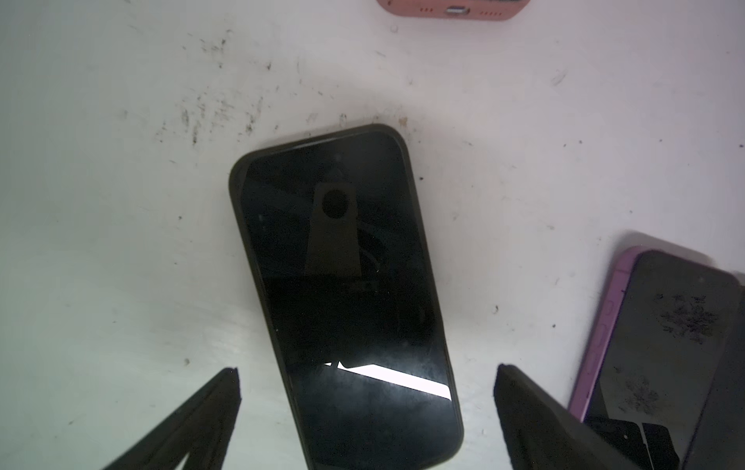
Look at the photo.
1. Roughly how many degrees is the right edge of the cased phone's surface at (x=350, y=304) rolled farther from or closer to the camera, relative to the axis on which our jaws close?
Farther from the camera by 7 degrees.
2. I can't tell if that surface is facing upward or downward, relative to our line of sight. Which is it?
Downward.
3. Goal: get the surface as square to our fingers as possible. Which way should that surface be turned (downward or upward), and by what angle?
Turn it downward by 21 degrees.
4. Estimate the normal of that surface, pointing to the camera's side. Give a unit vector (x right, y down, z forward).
[0.12, 0.11, -0.99]
